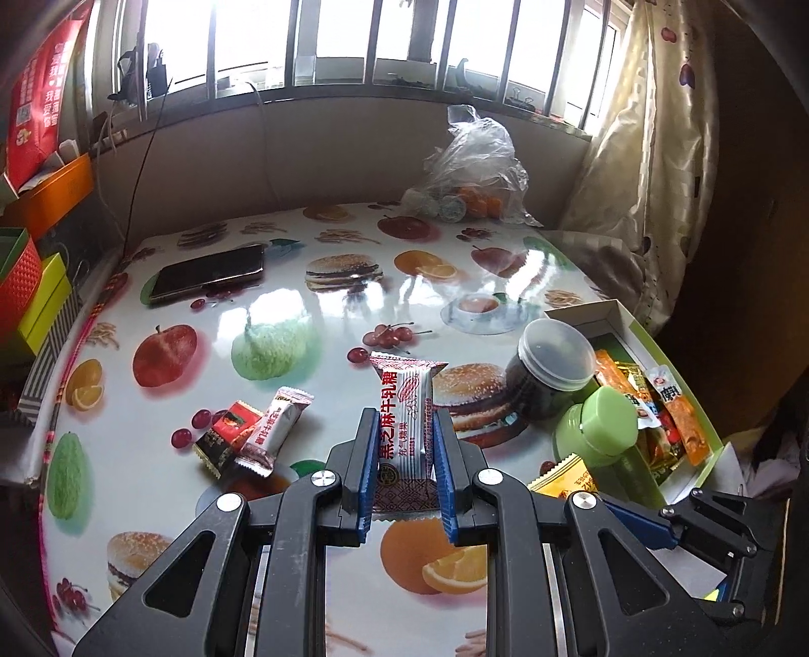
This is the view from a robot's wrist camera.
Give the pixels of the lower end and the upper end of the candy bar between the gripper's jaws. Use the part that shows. (406, 519) and (409, 352)
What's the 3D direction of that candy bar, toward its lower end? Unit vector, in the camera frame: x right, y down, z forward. (-0.02, 0.84, -0.55)
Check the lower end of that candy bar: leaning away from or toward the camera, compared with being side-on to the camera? toward
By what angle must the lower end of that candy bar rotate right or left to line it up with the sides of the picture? turn it right by 1°
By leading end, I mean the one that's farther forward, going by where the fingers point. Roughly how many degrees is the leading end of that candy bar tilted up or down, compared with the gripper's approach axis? up by 44°
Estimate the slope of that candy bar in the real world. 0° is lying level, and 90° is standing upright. 12°
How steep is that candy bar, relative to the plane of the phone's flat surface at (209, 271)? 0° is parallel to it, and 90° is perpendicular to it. 12°
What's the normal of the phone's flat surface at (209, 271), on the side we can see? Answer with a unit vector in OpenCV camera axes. (0.10, -0.70, -0.70)
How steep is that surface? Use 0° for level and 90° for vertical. 1°
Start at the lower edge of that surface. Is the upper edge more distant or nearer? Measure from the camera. more distant
